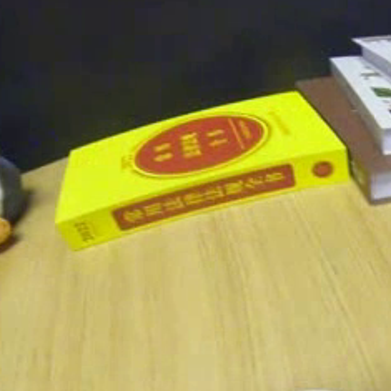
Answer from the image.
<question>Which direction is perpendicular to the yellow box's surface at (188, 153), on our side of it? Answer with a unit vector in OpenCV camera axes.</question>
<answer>(-0.28, -0.81, -0.52)</answer>
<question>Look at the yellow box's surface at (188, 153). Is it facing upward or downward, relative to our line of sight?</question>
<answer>Up</answer>
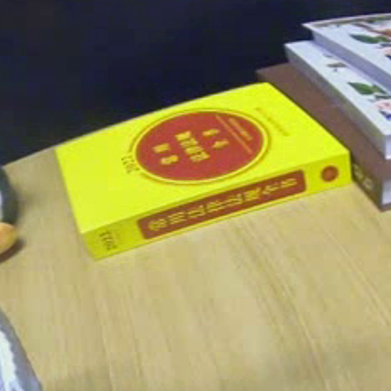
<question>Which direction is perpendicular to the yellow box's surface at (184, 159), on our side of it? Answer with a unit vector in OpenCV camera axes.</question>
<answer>(-0.21, -0.75, -0.63)</answer>
